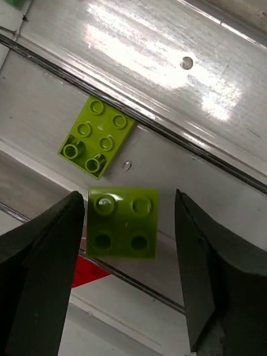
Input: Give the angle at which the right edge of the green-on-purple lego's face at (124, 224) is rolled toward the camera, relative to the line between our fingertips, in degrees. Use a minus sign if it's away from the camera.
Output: -1
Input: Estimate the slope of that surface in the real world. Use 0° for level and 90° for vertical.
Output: 7°
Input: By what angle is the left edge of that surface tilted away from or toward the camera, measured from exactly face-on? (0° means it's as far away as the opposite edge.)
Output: 3° away from the camera
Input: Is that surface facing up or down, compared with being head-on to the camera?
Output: Down
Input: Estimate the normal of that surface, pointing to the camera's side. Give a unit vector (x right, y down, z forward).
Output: (-0.02, 0.21, -0.98)
